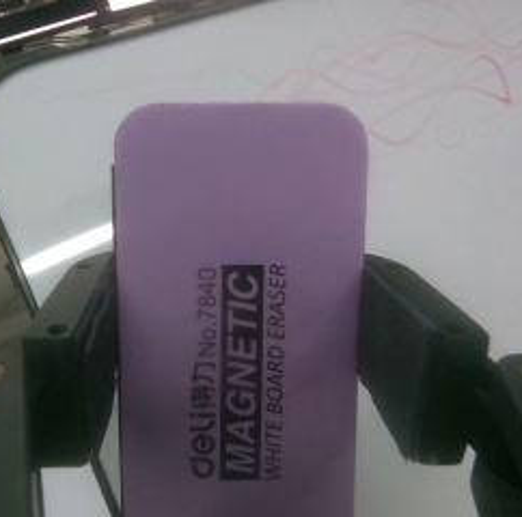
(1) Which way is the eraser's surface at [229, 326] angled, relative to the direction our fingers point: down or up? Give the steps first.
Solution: Normal (right, down, forward): (0.12, 0.02, -0.99)
Fingers: (-0.14, -0.32, 0.94)
Result: up
